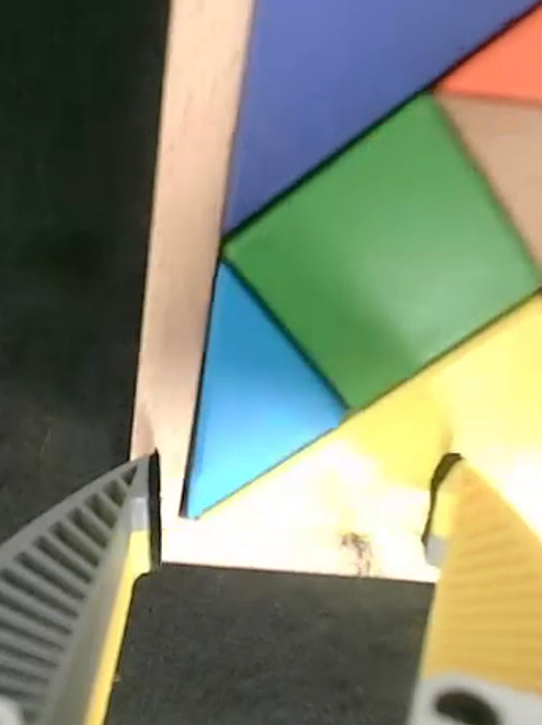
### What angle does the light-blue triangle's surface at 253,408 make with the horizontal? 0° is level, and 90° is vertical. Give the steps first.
Normal (right, down, forward): (0.11, 0.46, -0.88)
Up: (0.10, 0.45, -0.89)
Result: 1°.

